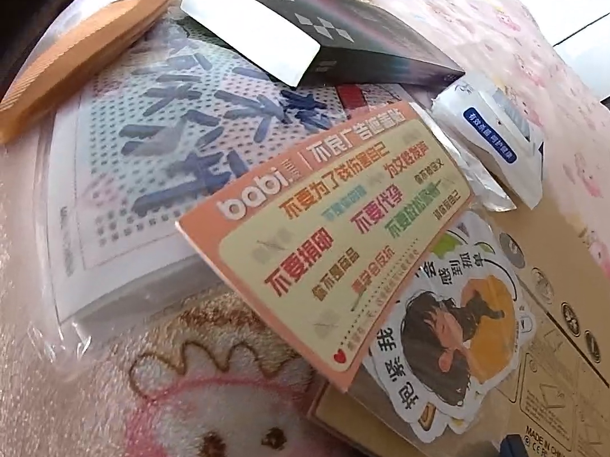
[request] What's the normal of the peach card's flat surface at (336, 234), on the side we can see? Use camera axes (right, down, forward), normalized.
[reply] x=0.46, y=-0.46, z=-0.76
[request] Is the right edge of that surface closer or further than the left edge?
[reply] further
